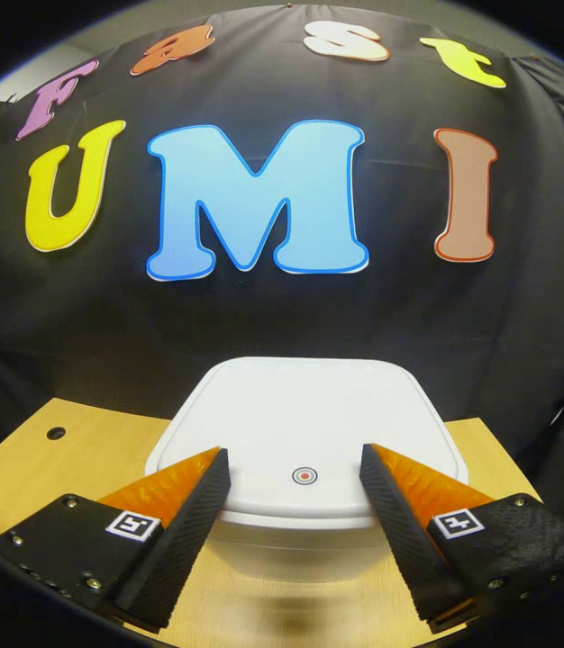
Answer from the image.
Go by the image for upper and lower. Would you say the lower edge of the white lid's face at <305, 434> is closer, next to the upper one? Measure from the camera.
Yes

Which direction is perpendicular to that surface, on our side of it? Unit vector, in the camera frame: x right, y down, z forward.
(-0.03, -0.95, -0.32)

